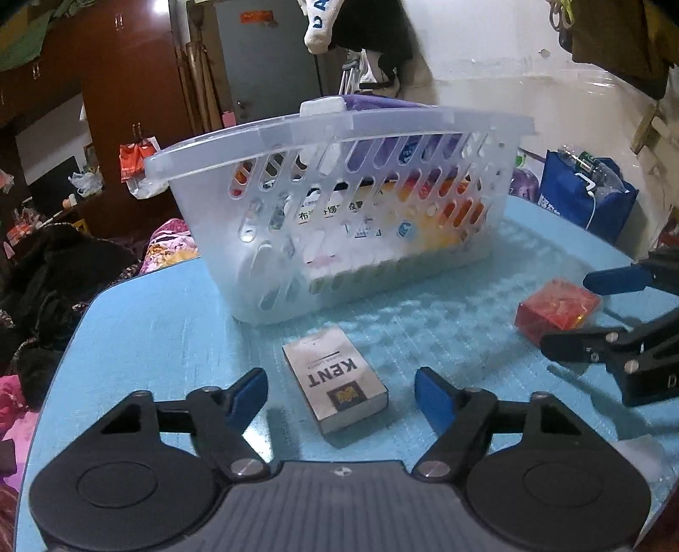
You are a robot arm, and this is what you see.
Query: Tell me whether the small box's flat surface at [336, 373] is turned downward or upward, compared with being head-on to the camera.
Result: up
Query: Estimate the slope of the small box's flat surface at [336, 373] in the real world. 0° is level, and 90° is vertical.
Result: 3°
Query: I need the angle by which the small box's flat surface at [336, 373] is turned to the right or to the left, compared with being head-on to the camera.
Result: 8° left
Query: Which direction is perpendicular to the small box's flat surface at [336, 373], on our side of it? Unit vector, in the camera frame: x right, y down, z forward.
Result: [-0.10, -0.82, -0.56]
